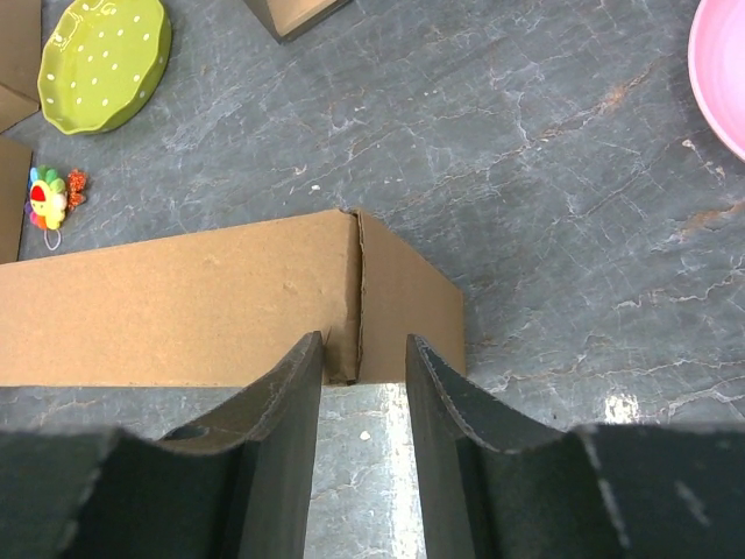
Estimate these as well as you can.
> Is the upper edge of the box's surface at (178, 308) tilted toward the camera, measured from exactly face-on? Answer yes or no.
No
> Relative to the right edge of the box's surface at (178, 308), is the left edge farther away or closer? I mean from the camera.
Farther away
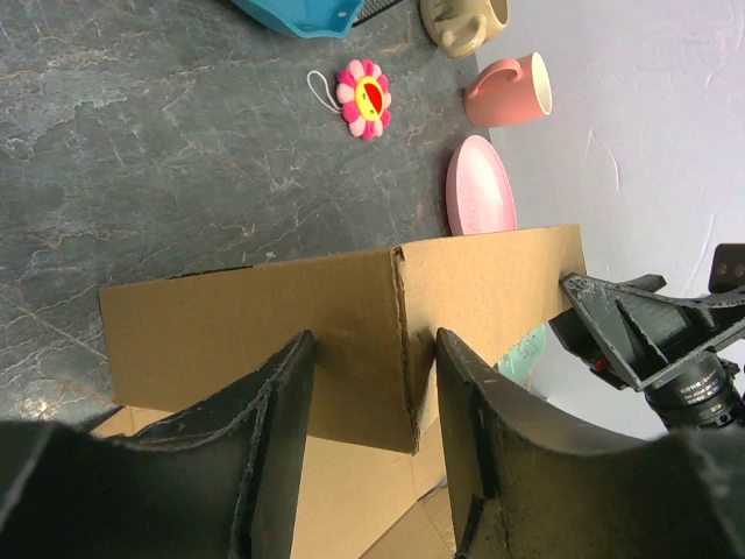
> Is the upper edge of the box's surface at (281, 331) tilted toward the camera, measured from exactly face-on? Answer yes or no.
Yes
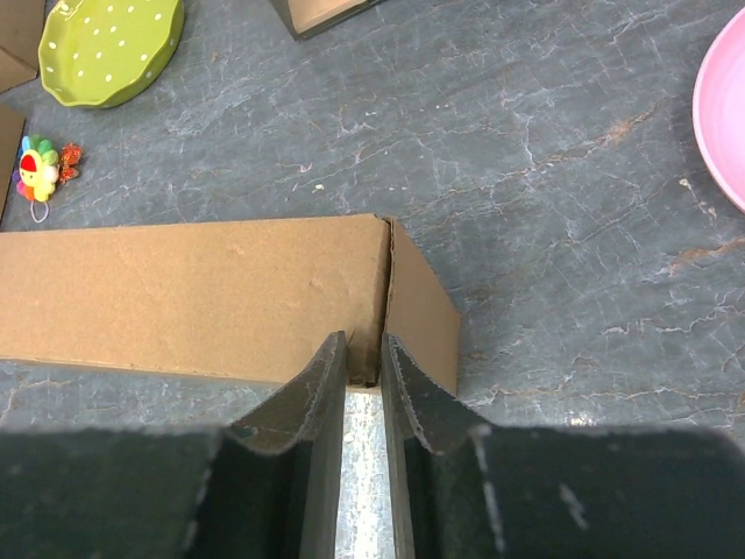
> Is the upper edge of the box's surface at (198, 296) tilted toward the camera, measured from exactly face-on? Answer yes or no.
No
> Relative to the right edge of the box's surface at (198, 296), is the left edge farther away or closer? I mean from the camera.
Farther away
